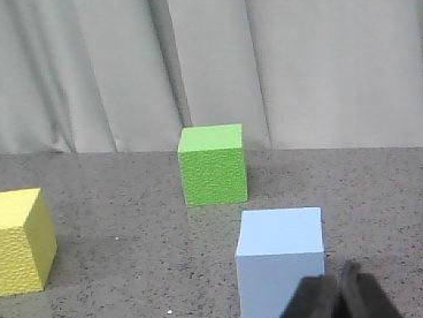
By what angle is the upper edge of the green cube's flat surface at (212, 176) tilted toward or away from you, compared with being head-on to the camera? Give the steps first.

Normal (right, down, forward): x=-0.01, y=0.45, z=-0.89
Result: 28° toward me

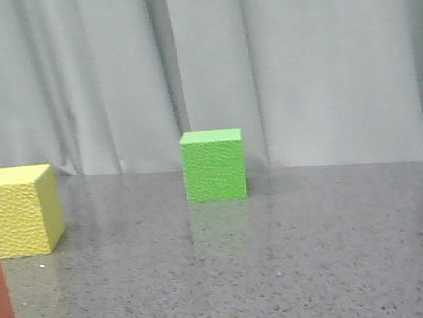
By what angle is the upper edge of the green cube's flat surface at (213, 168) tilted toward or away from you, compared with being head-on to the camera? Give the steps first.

Normal (right, down, forward): x=-0.01, y=0.25, z=-0.97
Result: 15° toward me

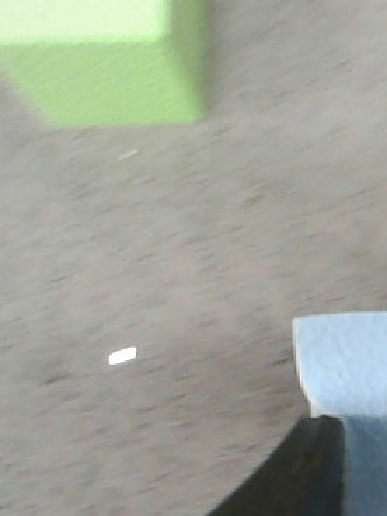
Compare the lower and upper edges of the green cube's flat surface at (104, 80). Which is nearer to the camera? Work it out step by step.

Normal (right, down, forward): x=0.03, y=0.96, z=-0.28
Result: the upper edge

